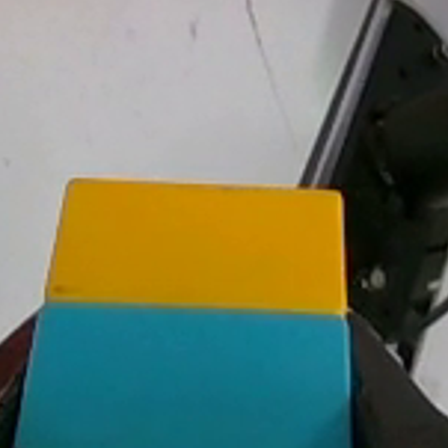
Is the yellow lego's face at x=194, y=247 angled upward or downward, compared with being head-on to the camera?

Up

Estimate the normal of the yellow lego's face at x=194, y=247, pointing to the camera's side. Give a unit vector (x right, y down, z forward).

x=0.03, y=-0.70, z=-0.71

